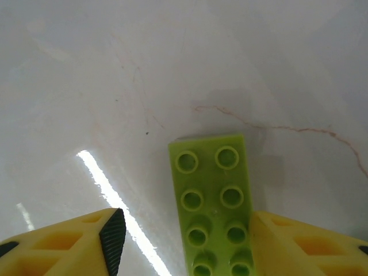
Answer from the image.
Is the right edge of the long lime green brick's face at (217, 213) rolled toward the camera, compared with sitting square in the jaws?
Yes.
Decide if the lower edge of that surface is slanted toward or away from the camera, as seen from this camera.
Away from the camera.
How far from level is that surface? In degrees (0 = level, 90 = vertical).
0°.
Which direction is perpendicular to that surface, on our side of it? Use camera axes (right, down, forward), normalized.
x=-0.14, y=0.11, z=-0.98
